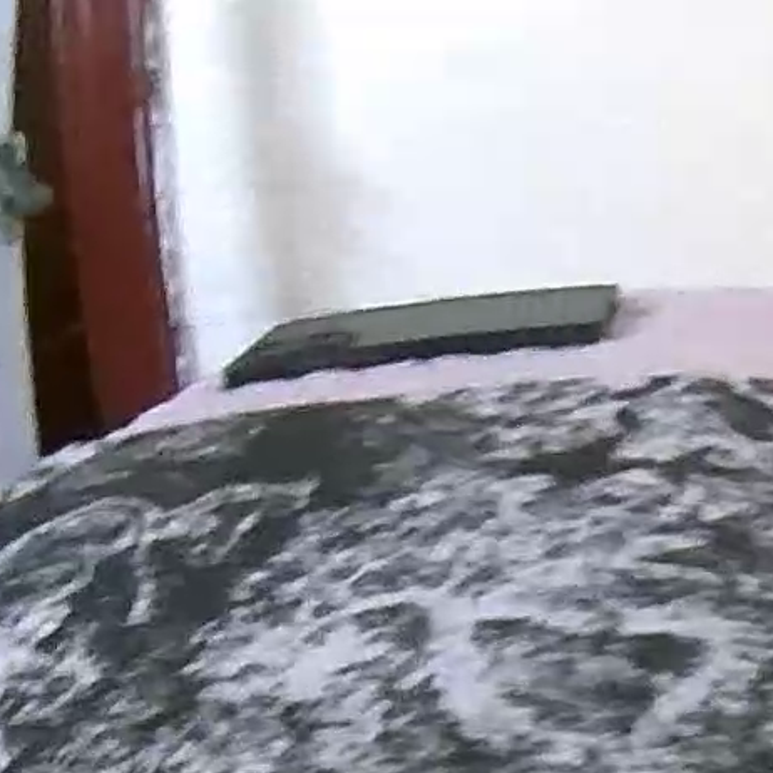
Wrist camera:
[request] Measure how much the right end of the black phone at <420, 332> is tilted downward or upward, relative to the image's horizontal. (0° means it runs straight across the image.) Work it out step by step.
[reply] Ends: right <621, 315>; left <220, 366>
Result: Up by 7°
